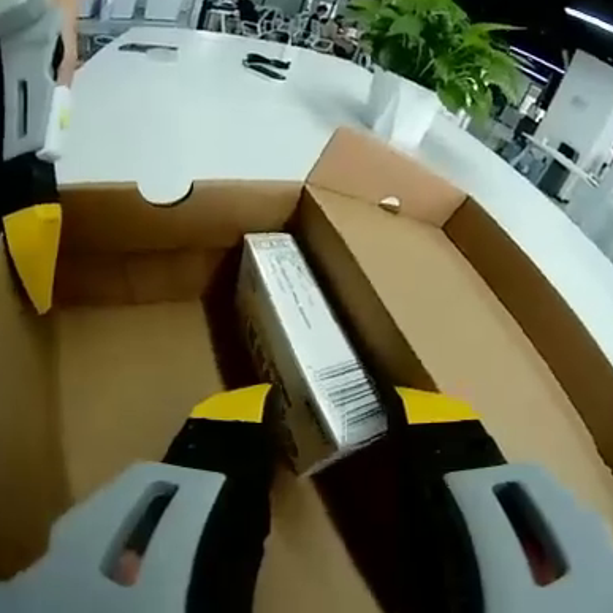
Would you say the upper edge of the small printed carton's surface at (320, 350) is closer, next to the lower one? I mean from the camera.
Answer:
no
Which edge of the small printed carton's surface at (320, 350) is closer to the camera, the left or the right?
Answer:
left
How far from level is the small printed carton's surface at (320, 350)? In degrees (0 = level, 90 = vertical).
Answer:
4 degrees
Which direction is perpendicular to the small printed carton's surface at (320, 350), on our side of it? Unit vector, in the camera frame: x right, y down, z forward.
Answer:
x=0.22, y=-0.62, z=-0.75
